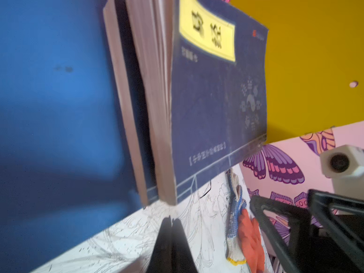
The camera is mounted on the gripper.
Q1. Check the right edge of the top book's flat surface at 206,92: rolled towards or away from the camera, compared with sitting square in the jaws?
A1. Away from the camera

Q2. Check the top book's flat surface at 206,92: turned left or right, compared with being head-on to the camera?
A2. Right

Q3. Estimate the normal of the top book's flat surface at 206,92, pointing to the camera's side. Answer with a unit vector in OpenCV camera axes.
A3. (0.76, -0.04, -0.65)

